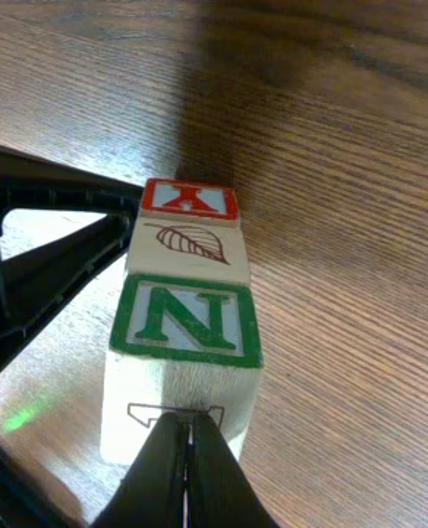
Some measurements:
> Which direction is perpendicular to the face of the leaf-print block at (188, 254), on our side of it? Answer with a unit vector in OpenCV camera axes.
(0.18, -0.82, -0.55)
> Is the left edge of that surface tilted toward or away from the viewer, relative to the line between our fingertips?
Toward
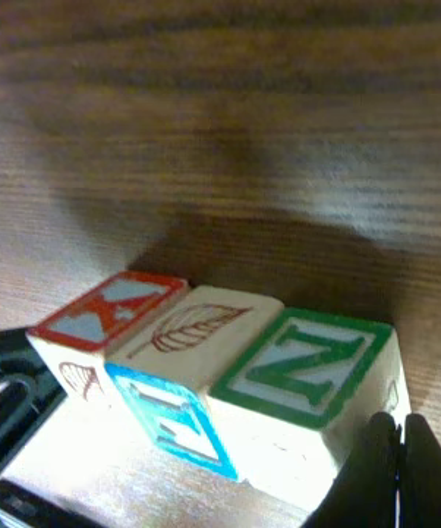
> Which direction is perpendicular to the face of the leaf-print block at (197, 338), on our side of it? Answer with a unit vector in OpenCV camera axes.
(-0.32, -0.83, -0.45)
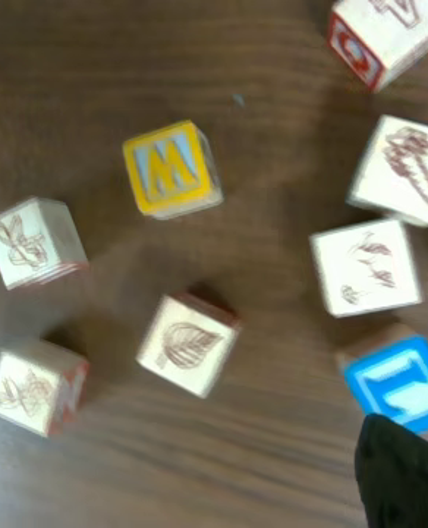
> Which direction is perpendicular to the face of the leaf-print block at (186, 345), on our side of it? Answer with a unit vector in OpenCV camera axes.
(-0.15, -0.01, -0.99)
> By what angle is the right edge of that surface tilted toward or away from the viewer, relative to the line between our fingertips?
Toward by 16°
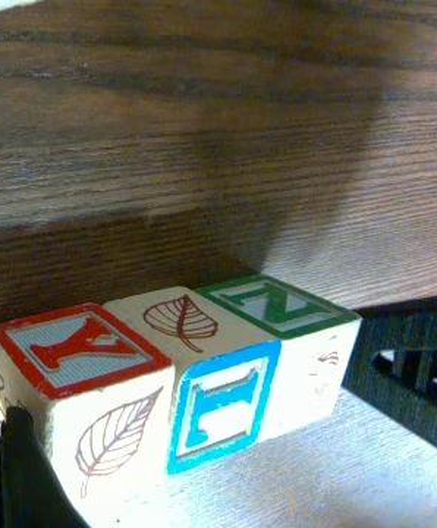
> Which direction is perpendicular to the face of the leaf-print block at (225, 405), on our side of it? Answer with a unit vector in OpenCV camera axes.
(0.71, 0.31, -0.63)
